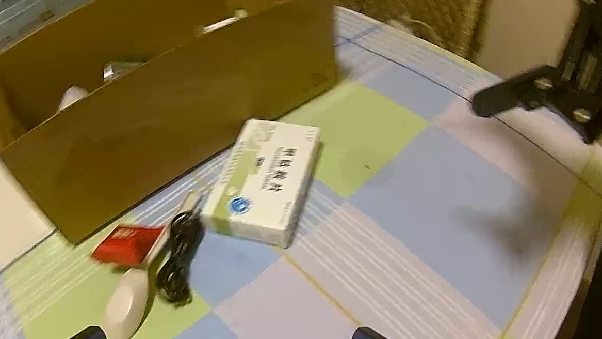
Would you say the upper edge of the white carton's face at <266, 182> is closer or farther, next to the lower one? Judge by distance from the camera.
Farther.
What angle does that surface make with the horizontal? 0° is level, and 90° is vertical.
1°.
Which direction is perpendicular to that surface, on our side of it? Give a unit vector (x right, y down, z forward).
[-0.04, -0.67, -0.74]
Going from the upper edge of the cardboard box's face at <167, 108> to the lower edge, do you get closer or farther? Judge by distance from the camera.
Farther.
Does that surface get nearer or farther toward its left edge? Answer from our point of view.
Nearer.
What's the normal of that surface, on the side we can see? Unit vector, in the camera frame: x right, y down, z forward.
[0.65, 0.57, -0.50]
